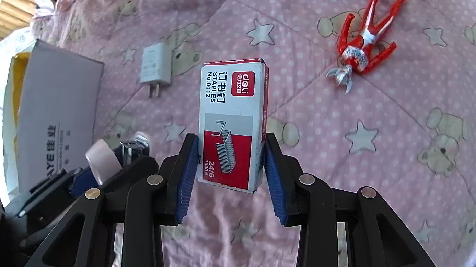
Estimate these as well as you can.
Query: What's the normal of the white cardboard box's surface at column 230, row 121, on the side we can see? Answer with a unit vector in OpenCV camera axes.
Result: [-0.40, 0.10, -0.91]
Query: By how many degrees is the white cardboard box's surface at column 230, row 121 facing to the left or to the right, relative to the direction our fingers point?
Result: to the left by 28°
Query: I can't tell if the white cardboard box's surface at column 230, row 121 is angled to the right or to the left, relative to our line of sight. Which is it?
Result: to the left
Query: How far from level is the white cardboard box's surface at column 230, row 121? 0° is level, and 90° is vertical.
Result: 6°
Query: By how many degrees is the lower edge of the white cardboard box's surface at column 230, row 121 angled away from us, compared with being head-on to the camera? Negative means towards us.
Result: 3
